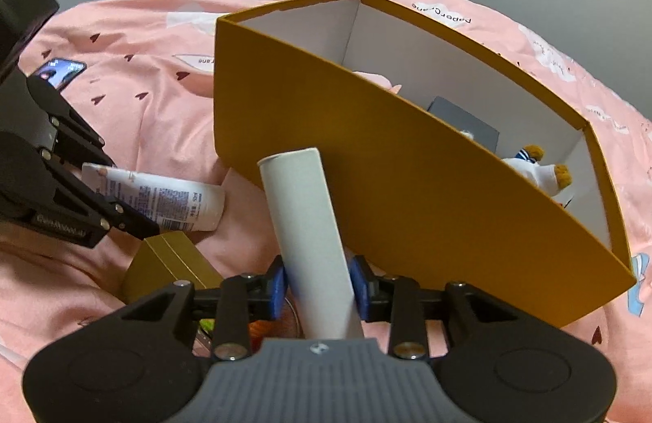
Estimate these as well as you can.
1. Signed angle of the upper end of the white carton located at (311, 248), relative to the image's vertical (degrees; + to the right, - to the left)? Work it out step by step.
Ends: upper (288, 151); lower (335, 345)
Result: -14
